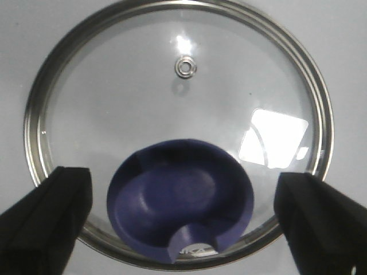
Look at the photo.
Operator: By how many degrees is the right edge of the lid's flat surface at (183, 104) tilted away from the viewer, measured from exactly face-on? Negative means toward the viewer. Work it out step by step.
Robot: Normal (right, down, forward): x=0.02, y=0.37, z=-0.93
Result: 1
